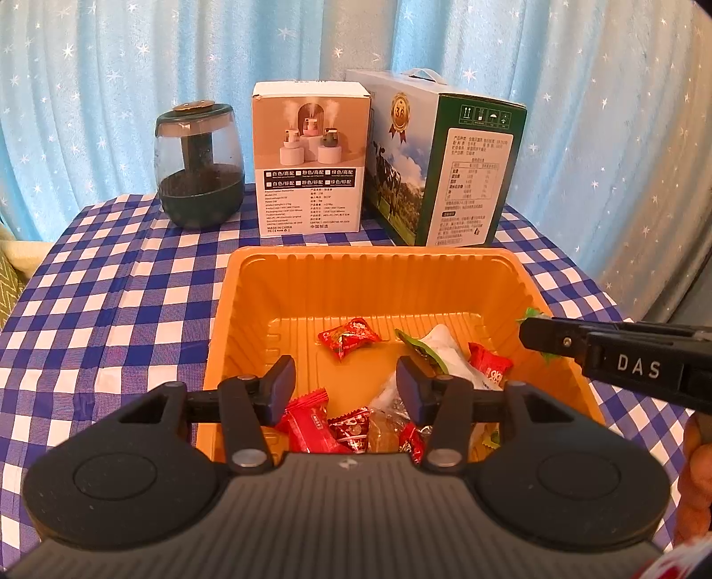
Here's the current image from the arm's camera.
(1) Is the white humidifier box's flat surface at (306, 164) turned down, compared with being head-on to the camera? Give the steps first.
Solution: Normal (right, down, forward): [0.18, 0.65, -0.74]
Result: Yes.
